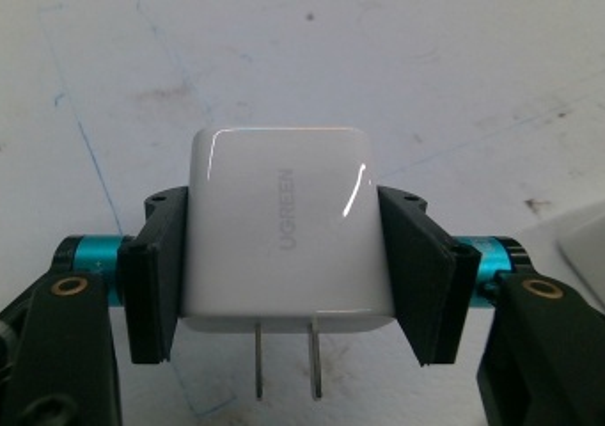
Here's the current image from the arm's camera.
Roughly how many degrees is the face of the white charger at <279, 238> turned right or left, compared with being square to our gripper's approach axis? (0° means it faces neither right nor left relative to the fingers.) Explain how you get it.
Normal (right, down, forward): x=0.14, y=-0.38, z=-0.91
Fingers: x=-0.13, y=-0.32, z=0.94
Result: Right by 1°
